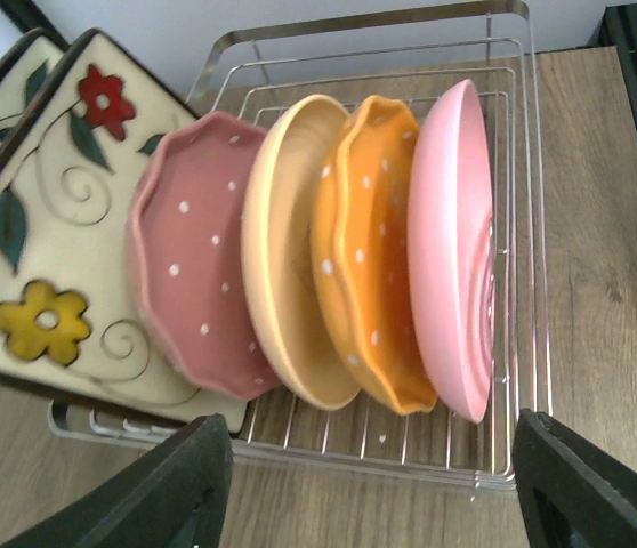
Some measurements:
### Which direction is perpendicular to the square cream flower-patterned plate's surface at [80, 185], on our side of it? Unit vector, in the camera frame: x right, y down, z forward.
(0.83, -0.04, -0.56)

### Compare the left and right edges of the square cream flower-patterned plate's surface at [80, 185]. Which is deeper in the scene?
the right edge

